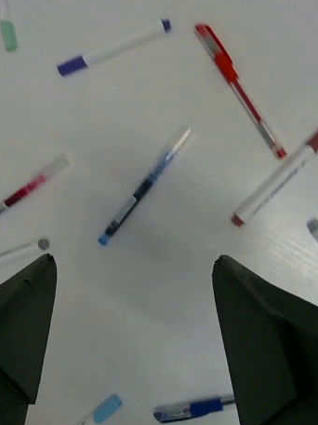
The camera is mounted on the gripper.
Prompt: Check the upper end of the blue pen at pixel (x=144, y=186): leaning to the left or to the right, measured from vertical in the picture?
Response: right

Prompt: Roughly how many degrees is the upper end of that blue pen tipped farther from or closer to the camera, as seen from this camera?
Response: 2° closer

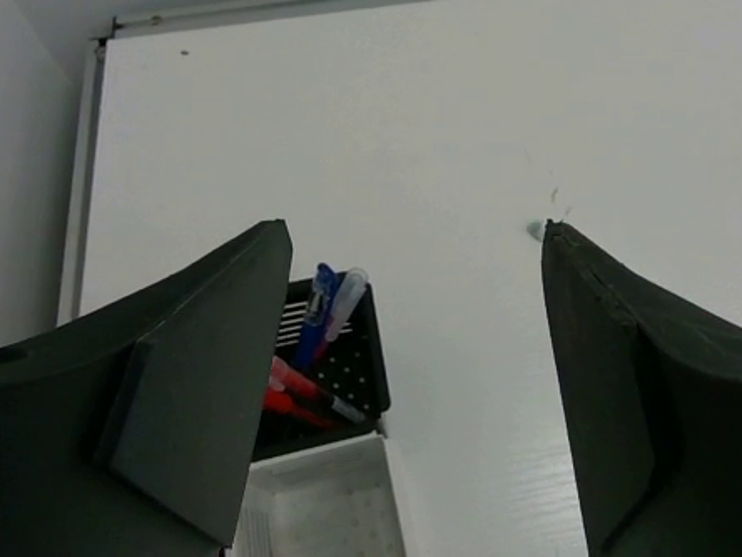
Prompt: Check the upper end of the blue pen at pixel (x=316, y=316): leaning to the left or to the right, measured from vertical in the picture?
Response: right

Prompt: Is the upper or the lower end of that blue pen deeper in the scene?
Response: lower

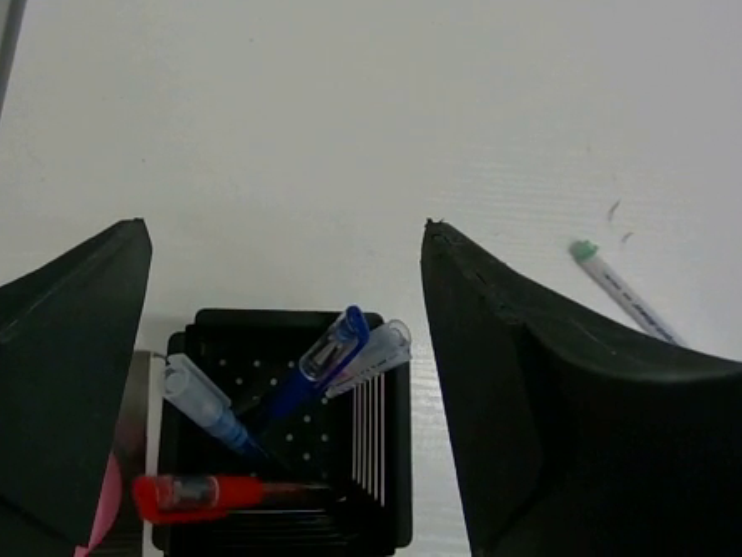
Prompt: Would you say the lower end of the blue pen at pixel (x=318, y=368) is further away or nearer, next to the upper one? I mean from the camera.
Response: further away

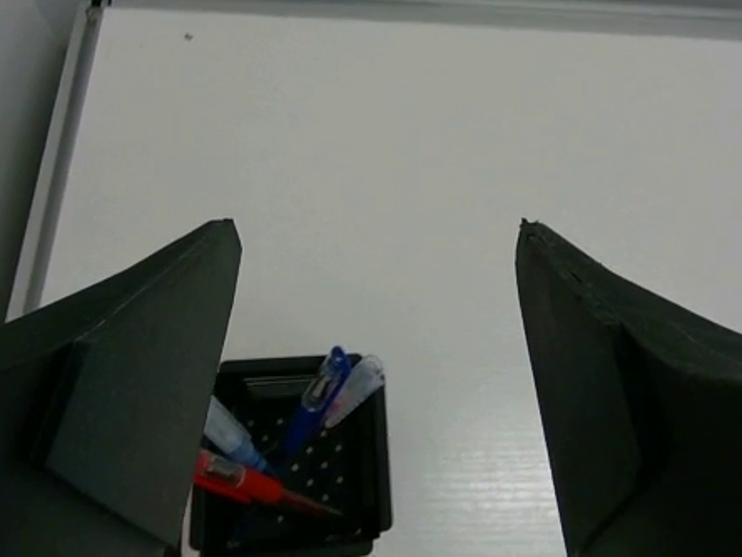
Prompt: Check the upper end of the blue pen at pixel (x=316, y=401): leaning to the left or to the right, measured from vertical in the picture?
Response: right

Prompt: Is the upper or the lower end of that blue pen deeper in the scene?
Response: lower

